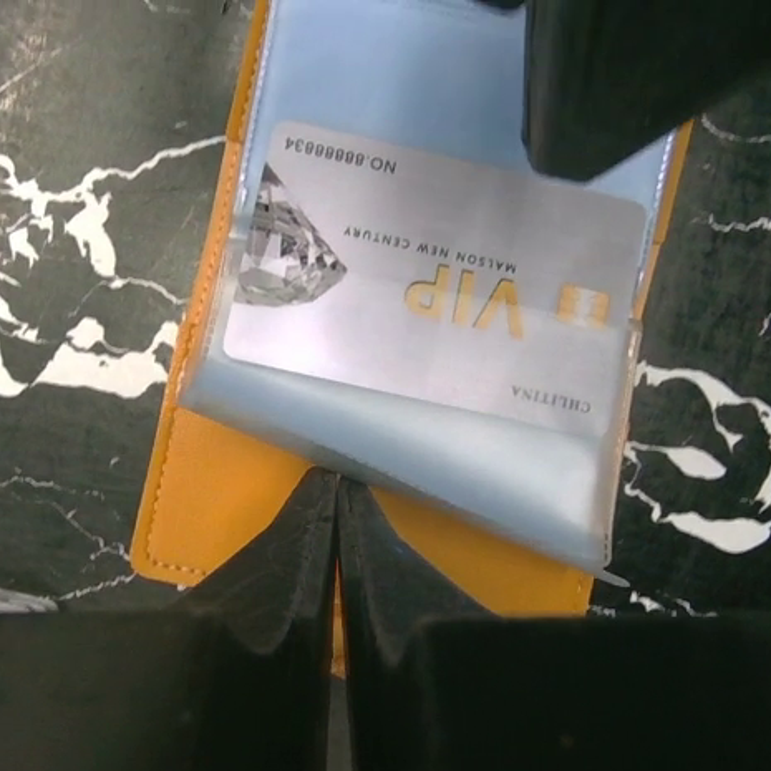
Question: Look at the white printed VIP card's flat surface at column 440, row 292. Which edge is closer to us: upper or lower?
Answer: the lower edge

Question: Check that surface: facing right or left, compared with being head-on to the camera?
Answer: right

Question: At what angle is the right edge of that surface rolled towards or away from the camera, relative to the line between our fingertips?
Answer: 1 degree away from the camera

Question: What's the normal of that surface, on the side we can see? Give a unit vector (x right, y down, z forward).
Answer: [0.07, -0.08, -0.99]

